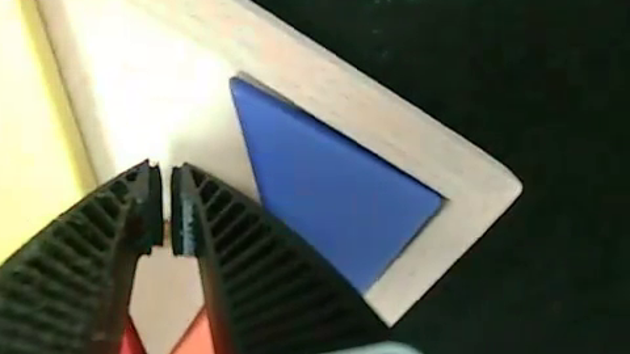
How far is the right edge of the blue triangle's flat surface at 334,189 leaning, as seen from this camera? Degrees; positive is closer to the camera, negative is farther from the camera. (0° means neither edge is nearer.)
-10

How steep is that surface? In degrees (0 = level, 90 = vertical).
1 deg

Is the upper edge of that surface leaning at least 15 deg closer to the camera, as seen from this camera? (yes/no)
yes

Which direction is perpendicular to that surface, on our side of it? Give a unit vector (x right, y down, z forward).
x=0.12, y=0.48, z=-0.87

